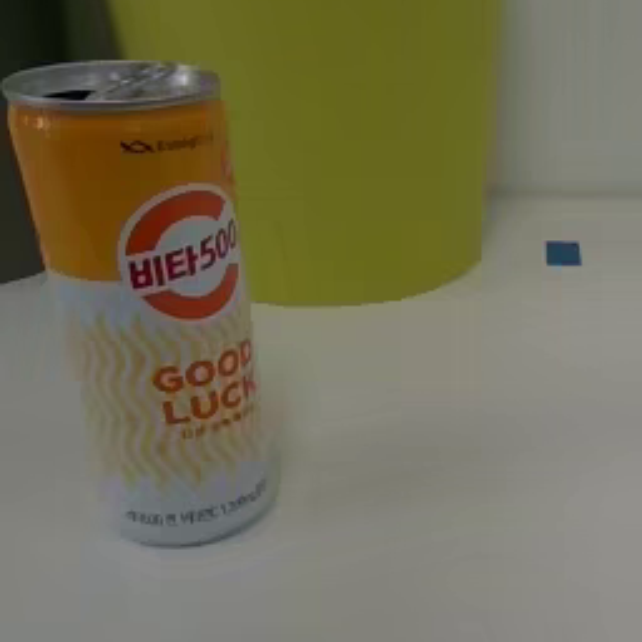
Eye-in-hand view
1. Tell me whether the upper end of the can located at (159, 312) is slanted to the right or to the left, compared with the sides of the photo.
Left.
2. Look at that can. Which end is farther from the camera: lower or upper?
Lower.
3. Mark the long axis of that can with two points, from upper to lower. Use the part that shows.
(118, 61) and (199, 542)
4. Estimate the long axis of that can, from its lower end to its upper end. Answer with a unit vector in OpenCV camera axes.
(-0.06, -0.92, -0.40)
